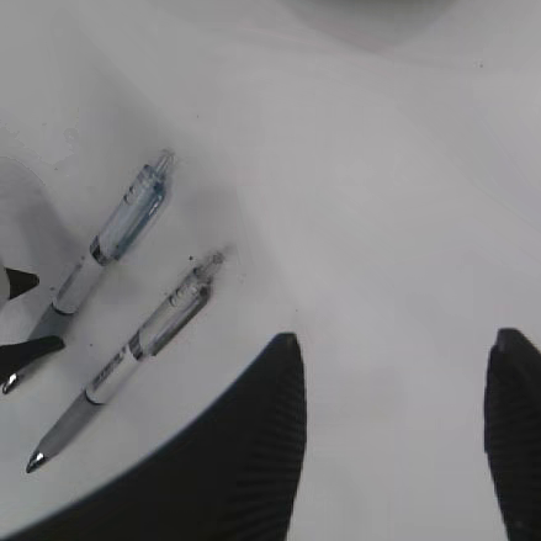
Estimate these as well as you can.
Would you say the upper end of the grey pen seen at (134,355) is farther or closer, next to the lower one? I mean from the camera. Closer
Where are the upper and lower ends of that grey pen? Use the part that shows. (227,258) and (25,471)
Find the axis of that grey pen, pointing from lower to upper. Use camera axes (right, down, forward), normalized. x=0.66, y=-0.70, z=-0.30
